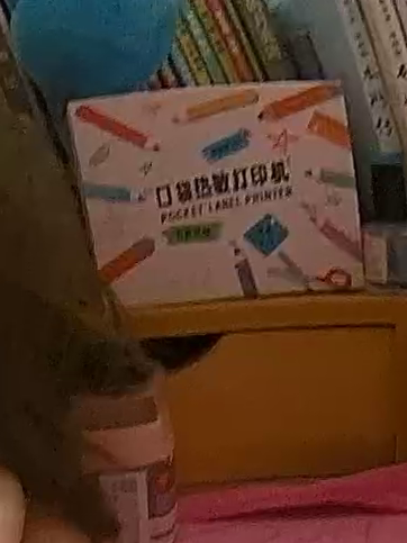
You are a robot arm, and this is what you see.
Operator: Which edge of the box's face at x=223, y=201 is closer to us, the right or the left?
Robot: left
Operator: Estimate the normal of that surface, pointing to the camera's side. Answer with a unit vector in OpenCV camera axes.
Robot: x=0.14, y=0.06, z=-0.99
